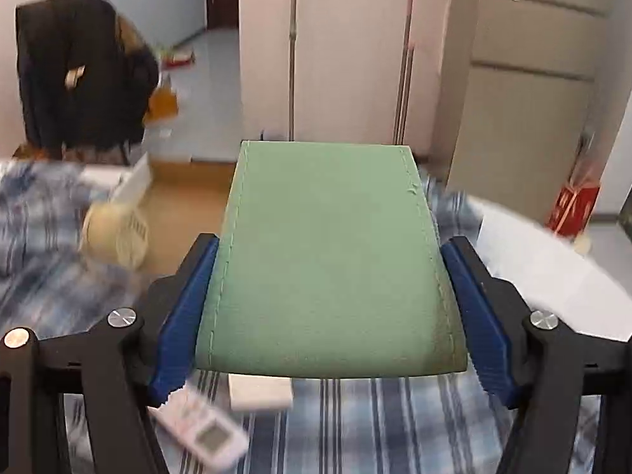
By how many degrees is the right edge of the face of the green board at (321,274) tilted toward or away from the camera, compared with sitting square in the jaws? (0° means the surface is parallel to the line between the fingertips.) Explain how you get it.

Normal (right, down, forward): [0.00, -0.61, -0.79]
Line between the fingertips: [1.00, 0.01, -0.03]
Result: 1 deg away from the camera

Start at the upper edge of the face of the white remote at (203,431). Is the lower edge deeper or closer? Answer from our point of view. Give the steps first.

Normal (right, down, forward): [0.03, -0.72, -0.70]
Result: closer

